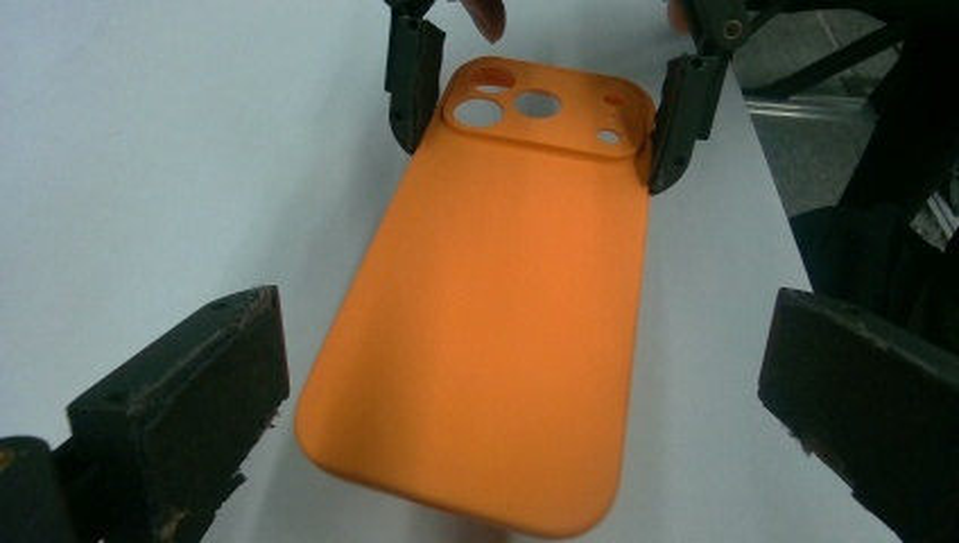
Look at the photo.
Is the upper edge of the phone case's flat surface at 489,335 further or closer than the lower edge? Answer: further
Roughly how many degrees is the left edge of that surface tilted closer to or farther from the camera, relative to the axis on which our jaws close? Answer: 2° closer to the camera
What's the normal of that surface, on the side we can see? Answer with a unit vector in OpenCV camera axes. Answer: [0.03, -0.55, -0.84]
